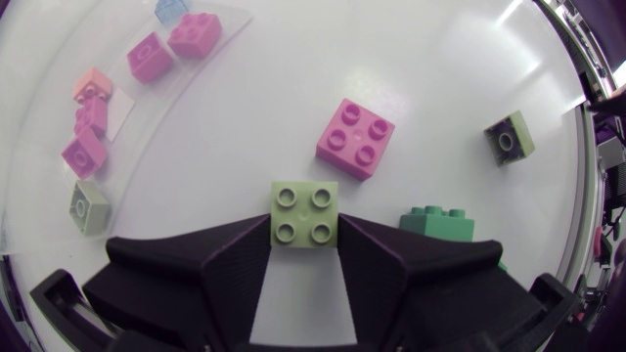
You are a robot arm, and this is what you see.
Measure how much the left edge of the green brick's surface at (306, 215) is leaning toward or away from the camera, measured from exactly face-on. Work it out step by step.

Normal (right, down, forward): x=0.04, y=-0.10, z=-0.99
Result: toward the camera by 1°

